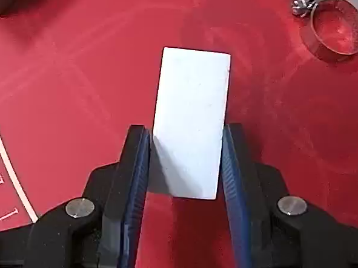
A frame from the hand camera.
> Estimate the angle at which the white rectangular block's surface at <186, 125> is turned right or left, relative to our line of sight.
1° right
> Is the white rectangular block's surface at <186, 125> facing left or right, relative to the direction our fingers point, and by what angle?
0°
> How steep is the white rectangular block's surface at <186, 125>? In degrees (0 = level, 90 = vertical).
13°
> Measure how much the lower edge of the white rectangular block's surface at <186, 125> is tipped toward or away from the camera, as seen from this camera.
1° away
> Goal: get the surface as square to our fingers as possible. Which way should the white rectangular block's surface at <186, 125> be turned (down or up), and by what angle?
turn it 27° down
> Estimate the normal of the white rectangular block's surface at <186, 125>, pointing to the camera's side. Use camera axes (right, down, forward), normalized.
(0.00, 0.03, -1.00)
